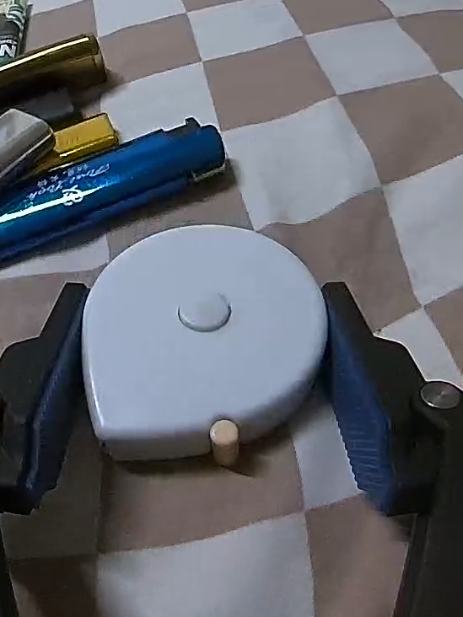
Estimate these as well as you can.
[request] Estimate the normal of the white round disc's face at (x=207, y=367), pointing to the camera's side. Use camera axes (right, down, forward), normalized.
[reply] x=0.01, y=-0.52, z=-0.85
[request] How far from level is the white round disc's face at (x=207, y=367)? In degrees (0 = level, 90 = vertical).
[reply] 5 degrees
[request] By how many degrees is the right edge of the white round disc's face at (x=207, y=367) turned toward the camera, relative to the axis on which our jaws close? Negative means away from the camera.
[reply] 2
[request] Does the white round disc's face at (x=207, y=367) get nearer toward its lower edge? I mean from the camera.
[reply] yes
